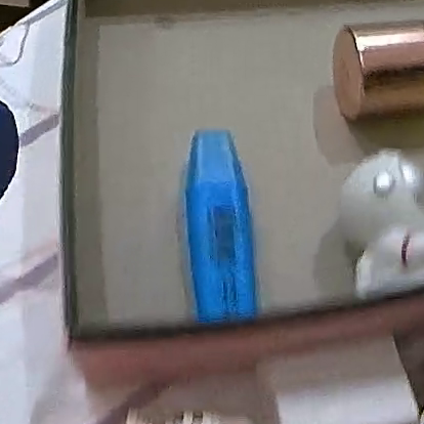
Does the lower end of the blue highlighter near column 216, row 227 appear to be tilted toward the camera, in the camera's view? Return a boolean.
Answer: True
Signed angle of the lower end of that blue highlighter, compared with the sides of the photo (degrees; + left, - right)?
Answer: -6
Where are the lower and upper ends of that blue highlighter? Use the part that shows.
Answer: column 227, row 323 and column 208, row 130
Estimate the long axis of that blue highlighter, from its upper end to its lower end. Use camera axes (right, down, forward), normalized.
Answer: [0.07, 0.90, -0.44]
